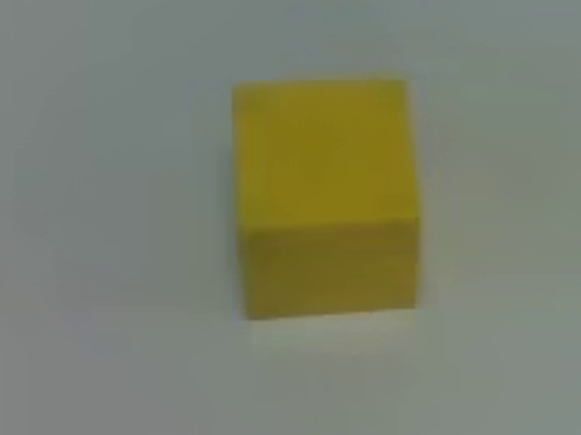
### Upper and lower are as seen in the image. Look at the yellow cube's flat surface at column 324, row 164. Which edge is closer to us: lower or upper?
Lower.

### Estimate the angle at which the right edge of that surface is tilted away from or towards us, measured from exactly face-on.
3° towards.

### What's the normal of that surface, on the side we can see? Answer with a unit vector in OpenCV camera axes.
(-0.05, -0.54, -0.84)

